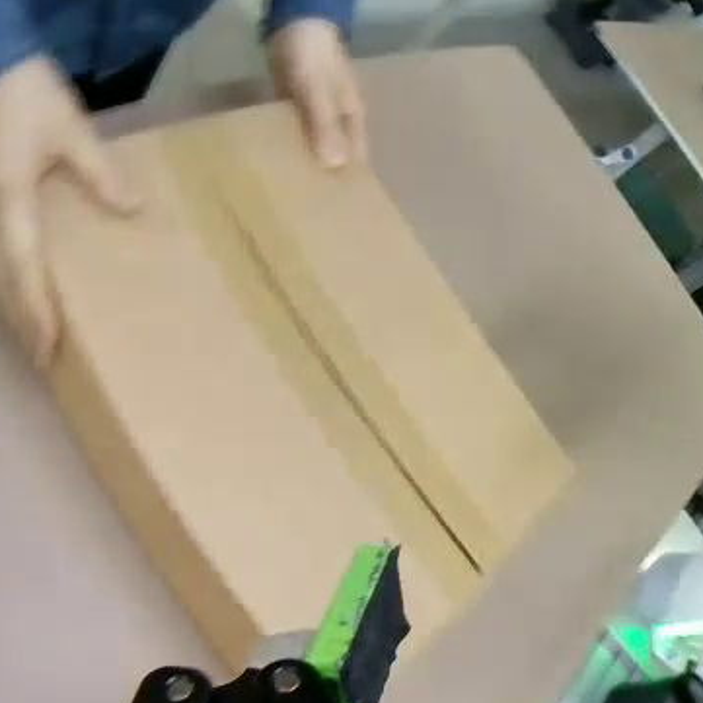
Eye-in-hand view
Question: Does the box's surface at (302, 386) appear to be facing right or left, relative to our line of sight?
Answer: right

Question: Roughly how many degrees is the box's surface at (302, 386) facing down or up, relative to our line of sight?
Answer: up by 26 degrees

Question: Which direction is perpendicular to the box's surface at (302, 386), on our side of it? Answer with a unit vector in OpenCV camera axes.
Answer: [0.42, -0.45, -0.79]

